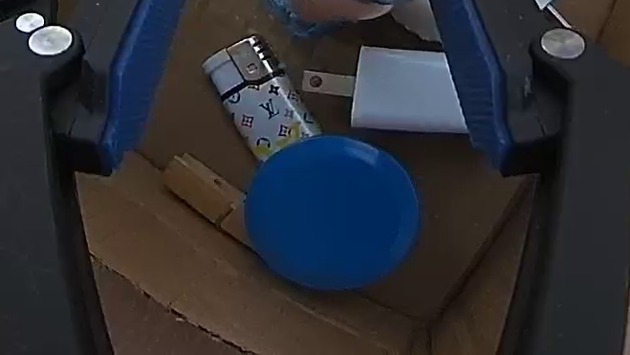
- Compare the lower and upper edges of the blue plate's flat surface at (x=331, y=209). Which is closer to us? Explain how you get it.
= Normal (right, down, forward): x=-0.14, y=0.11, z=-0.98
Result: upper
